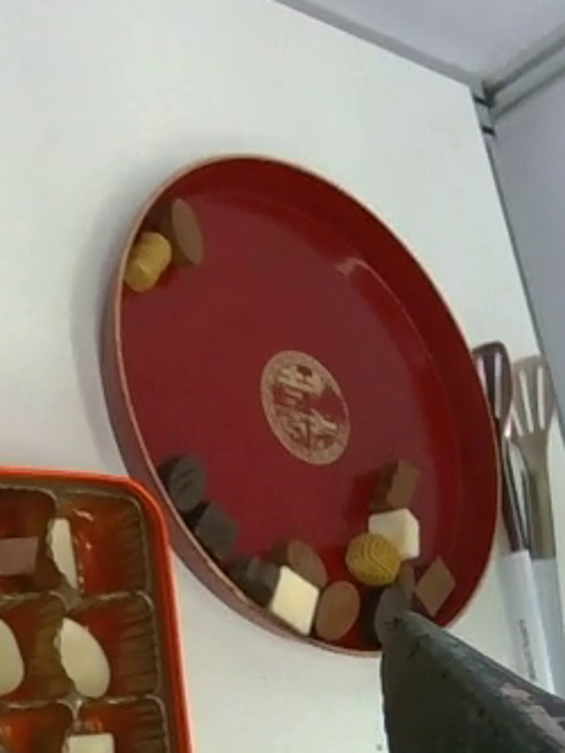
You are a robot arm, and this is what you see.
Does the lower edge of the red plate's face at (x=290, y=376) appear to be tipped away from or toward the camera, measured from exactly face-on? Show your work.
Normal (right, down, forward): (0.67, -0.37, -0.64)
Result: toward
